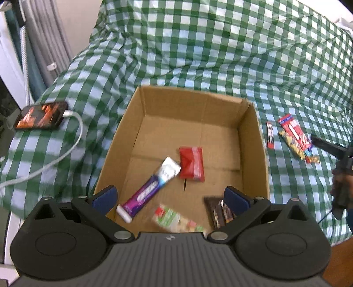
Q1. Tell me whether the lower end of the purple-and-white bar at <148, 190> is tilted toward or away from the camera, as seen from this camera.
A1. Toward.

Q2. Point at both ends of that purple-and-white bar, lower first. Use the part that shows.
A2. <121, 218> and <175, 161>

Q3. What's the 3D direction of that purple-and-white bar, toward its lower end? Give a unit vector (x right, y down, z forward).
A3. (-0.61, 0.62, -0.49)

